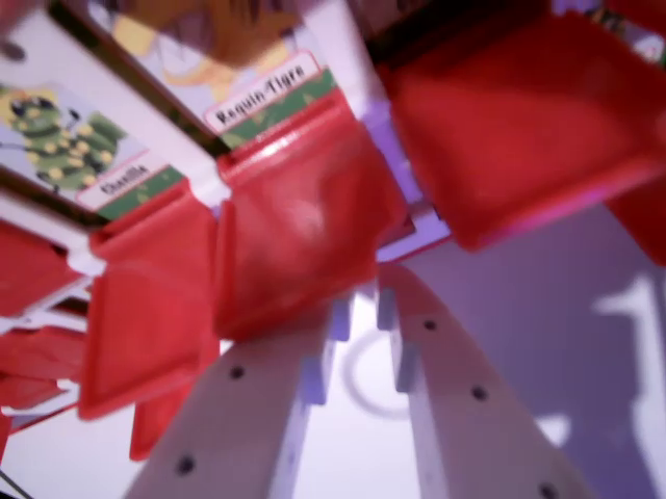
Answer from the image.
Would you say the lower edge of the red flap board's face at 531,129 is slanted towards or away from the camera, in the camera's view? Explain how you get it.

Normal (right, down, forward): [-0.45, -0.44, -0.78]
Result: Towards

